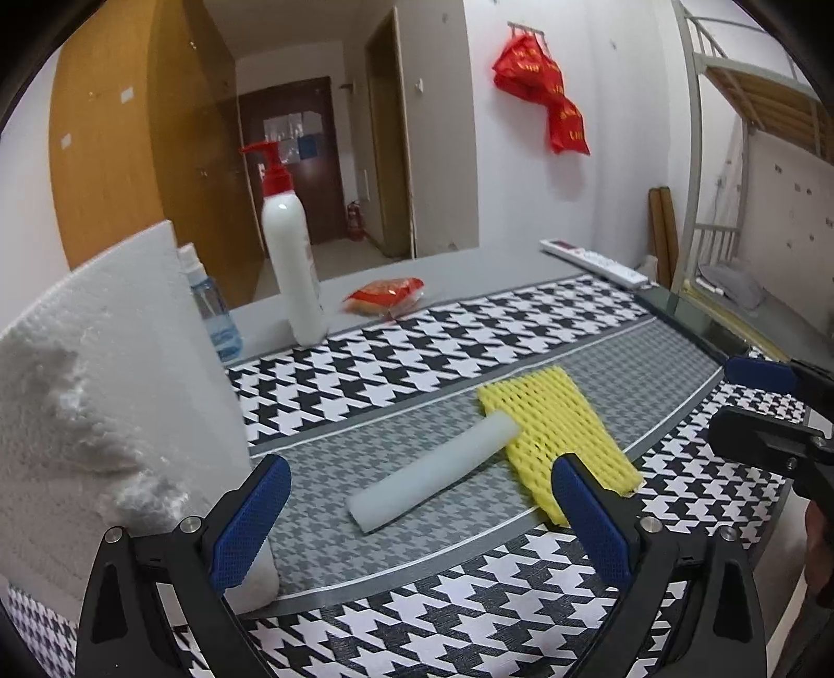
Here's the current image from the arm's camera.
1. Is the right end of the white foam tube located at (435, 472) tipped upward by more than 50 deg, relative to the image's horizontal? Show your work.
Ends: right (514, 419); left (354, 519)
Result: No.
